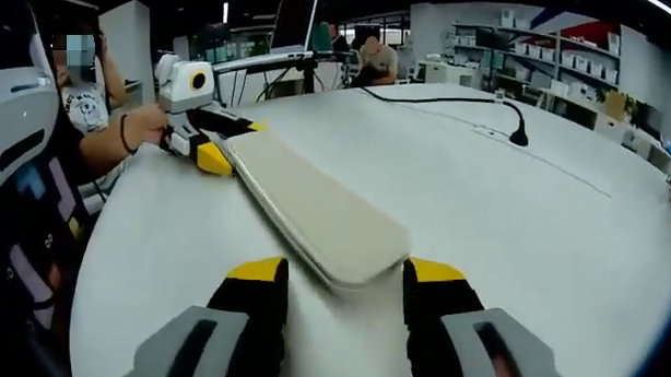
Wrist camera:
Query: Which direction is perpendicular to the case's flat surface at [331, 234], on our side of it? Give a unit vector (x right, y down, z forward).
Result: x=-0.09, y=-0.80, z=-0.59
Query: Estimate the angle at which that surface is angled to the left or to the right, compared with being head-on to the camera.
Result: 8 deg left
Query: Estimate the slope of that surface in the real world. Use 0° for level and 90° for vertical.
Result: 5 deg
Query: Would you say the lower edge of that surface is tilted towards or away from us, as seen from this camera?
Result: towards
